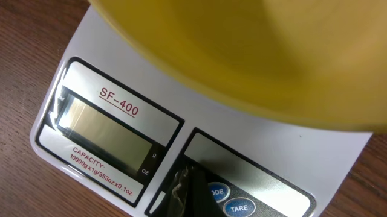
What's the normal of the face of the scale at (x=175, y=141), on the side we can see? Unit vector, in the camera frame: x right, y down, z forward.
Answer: x=-0.12, y=0.09, z=-0.99
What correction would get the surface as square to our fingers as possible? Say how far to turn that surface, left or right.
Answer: turn it right by 8 deg
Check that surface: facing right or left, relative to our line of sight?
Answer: left
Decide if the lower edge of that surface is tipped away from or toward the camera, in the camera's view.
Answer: away from the camera
